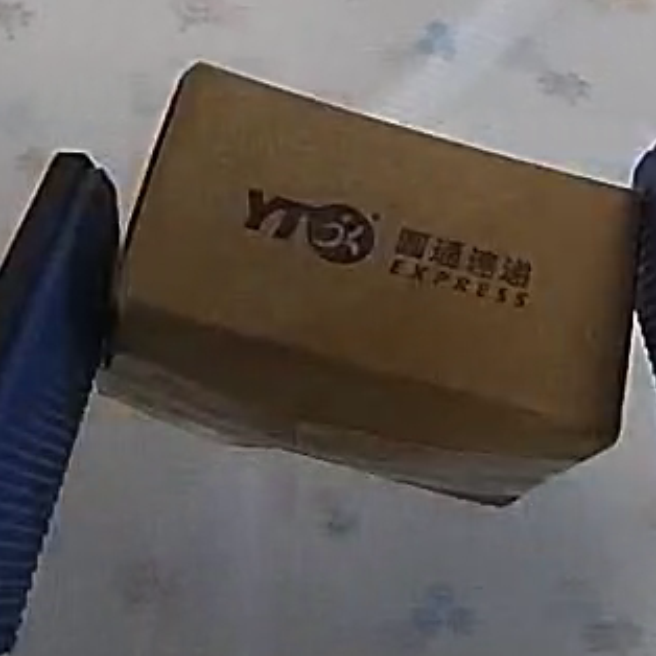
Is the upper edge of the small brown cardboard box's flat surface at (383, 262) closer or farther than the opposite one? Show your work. Normal (right, down, forward): x=0.13, y=-0.20, z=-0.97
Result: Farther
